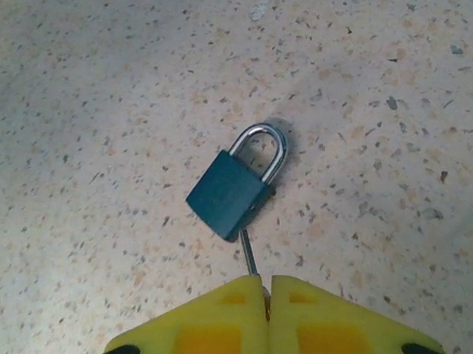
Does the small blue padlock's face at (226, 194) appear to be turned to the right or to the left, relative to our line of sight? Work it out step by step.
Normal (right, down, forward): [-0.48, -0.20, -0.85]
Result: left

